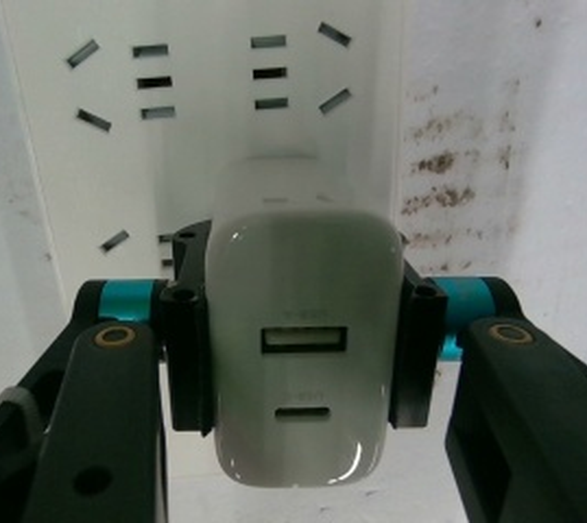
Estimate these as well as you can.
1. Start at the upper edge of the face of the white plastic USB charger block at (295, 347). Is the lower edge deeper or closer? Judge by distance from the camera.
Deeper.
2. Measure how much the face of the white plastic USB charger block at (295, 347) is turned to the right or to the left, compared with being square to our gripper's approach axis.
0 degrees.
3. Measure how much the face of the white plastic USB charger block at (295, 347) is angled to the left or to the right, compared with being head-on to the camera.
8 degrees to the right.
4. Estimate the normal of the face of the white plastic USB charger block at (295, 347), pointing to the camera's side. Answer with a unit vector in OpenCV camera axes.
(0.12, 0.31, -0.95)
